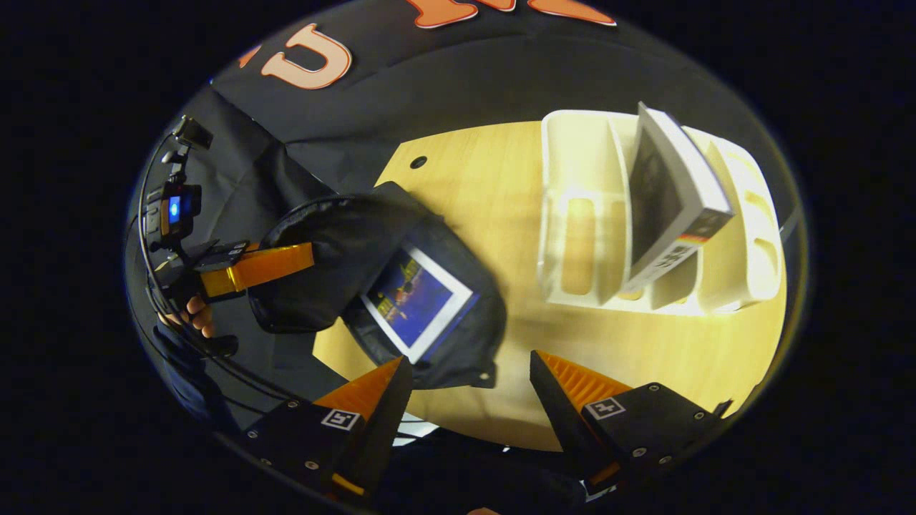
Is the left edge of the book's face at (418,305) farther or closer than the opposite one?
Farther
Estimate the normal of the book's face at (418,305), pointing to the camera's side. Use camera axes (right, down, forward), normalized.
[-0.44, -0.22, -0.87]
